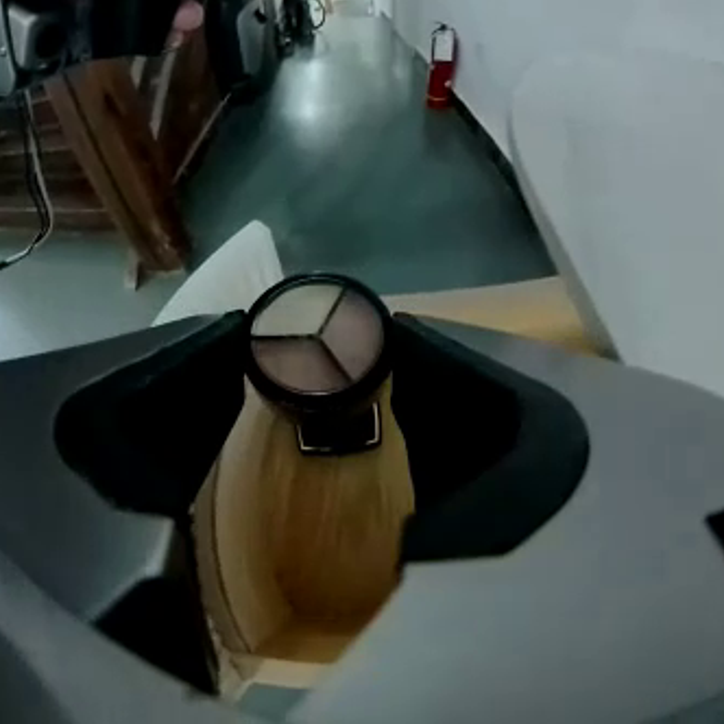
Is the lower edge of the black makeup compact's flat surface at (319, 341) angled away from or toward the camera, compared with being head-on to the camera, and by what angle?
Toward the camera by 14 deg
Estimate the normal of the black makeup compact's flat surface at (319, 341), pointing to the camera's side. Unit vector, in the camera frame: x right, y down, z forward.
(0.07, -0.18, -0.98)
